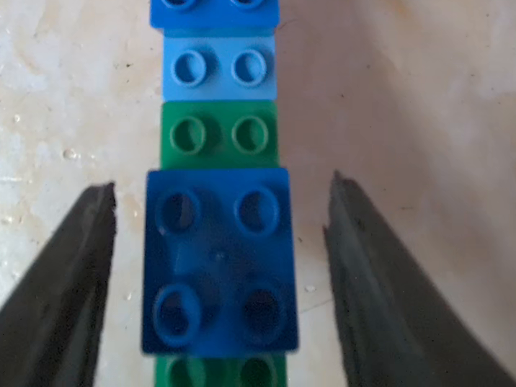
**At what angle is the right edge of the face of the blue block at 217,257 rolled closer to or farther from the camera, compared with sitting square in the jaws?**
Closer to the camera by 1 degree.

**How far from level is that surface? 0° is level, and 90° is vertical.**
10 degrees.

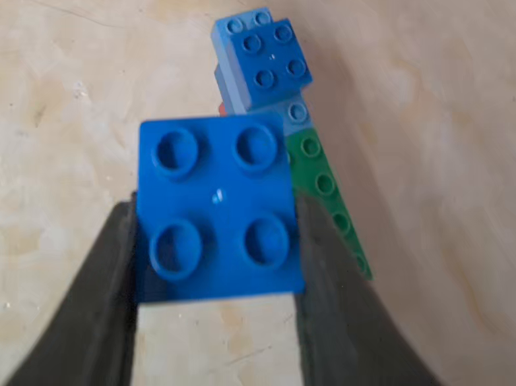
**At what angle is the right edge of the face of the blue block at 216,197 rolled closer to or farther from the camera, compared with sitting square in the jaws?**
Farther from the camera by 2 degrees.

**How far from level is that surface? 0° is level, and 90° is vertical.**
9 degrees.

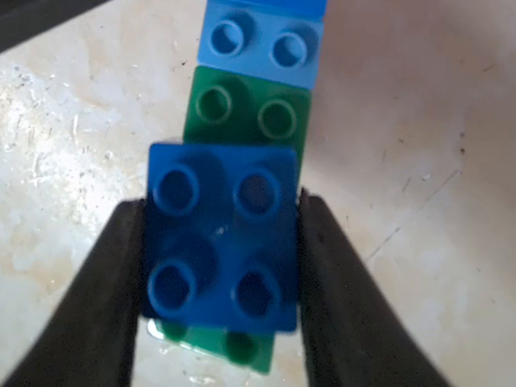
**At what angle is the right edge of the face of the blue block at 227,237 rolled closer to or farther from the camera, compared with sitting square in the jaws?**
Closer to the camera by 3 degrees.

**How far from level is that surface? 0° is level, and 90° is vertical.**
9 degrees.

